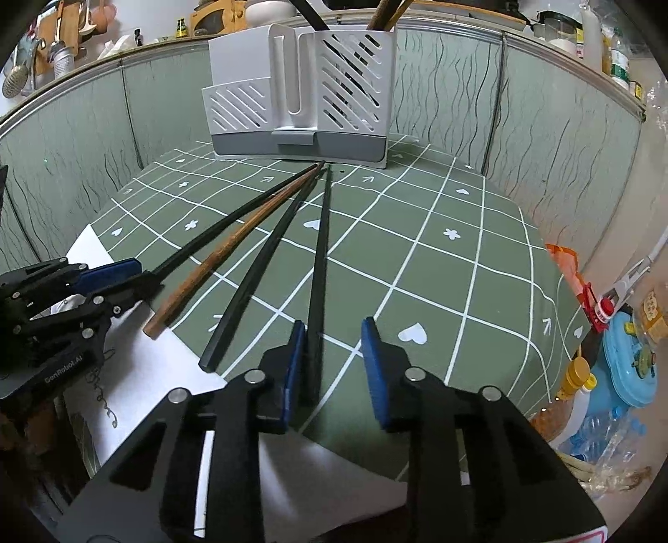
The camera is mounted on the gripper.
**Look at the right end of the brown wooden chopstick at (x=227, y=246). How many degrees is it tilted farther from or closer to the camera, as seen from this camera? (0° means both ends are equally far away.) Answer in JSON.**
{"direction": "farther", "degrees": 37}

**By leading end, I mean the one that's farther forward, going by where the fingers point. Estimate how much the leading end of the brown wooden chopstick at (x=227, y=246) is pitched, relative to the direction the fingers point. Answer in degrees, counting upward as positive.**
30

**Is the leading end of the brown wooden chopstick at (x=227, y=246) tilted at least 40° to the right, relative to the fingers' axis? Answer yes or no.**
no

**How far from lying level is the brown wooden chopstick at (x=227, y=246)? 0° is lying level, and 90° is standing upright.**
0°

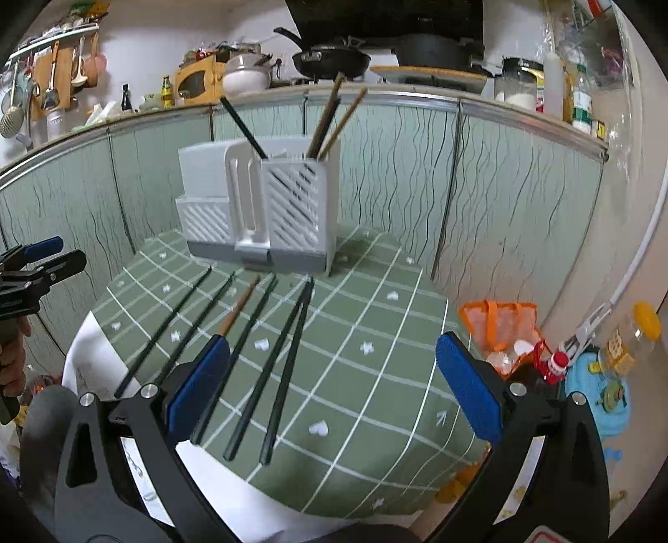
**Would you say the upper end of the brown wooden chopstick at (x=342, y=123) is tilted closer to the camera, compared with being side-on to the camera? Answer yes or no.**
yes

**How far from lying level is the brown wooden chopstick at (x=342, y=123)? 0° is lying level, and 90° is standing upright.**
59°

